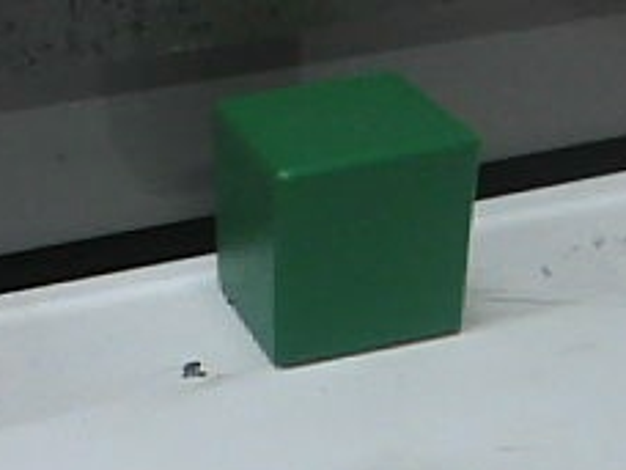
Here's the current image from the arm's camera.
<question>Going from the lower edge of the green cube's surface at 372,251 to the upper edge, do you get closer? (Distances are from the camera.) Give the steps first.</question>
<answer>Normal (right, down, forward): [0.33, 0.36, -0.87]
Result: Yes.</answer>
